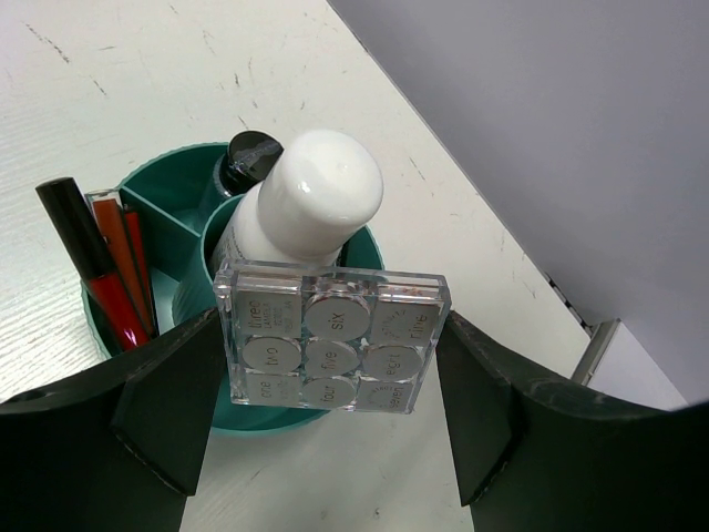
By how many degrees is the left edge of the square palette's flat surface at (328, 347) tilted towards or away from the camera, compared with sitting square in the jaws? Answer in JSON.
{"direction": "towards", "degrees": 1}
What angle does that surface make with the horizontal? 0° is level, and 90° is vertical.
65°
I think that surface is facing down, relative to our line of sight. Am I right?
Yes
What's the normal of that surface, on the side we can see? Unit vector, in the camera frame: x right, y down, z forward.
(0.02, 0.62, -0.79)
